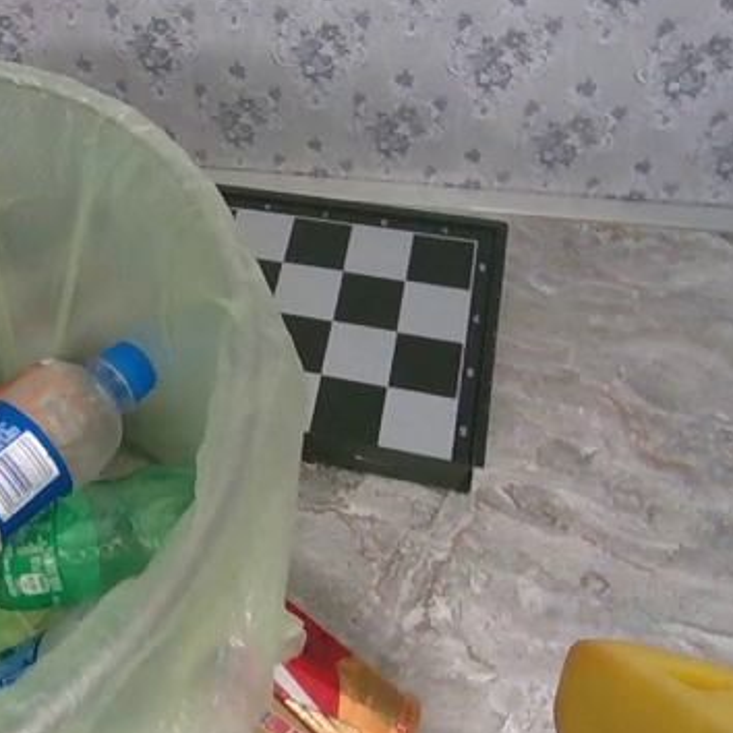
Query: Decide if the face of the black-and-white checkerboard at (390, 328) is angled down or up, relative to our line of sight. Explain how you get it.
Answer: Normal (right, down, forward): x=0.10, y=-0.51, z=-0.86
Result: Up
